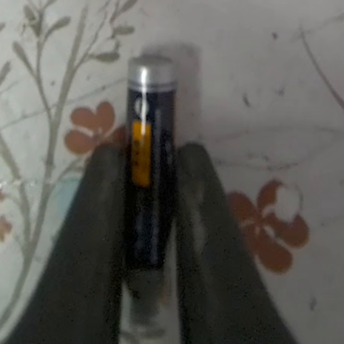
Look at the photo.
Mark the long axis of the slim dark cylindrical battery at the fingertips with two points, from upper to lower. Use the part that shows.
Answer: (150, 54) and (151, 270)
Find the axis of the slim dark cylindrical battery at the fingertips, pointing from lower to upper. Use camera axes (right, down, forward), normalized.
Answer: x=0.00, y=-0.95, z=-0.31
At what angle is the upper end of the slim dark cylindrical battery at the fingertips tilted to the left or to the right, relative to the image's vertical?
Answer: 0°
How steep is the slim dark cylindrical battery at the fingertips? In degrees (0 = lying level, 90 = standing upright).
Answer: 4°
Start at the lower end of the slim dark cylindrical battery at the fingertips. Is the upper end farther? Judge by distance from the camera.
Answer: nope
